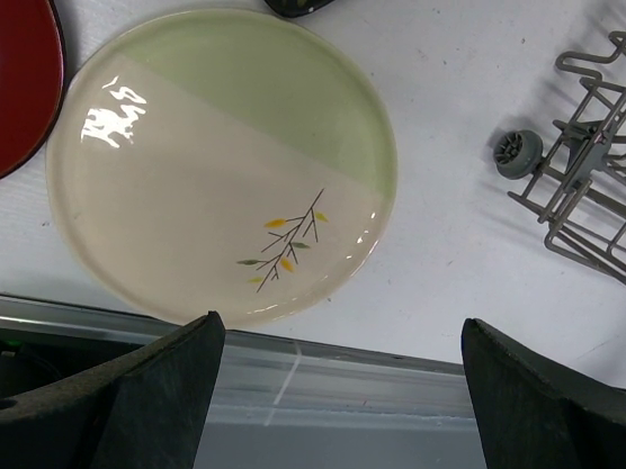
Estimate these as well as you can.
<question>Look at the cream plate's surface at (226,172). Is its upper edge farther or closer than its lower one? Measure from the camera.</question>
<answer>closer</answer>
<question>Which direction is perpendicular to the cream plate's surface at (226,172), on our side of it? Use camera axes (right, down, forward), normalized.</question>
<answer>x=0.26, y=0.47, z=-0.84</answer>
